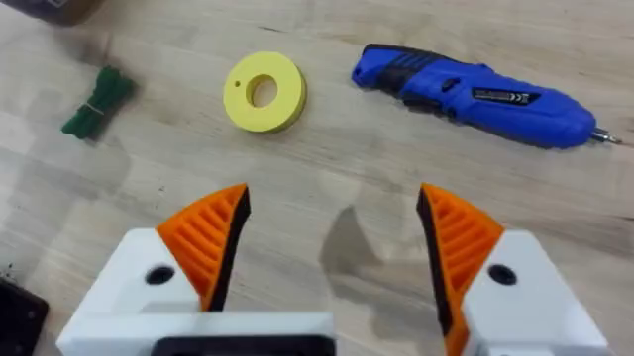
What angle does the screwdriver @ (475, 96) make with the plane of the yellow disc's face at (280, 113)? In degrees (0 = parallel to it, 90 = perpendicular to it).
2°
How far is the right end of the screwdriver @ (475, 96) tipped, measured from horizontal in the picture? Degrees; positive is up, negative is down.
-19
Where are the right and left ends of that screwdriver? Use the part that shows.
(619, 146) and (358, 56)
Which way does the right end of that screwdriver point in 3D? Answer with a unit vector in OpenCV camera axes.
(0.85, 0.41, -0.32)
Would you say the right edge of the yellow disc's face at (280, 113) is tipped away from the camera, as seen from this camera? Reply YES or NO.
NO
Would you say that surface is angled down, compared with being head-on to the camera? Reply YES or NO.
NO
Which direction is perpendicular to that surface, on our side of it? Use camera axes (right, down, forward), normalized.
(-0.26, -0.12, -0.96)
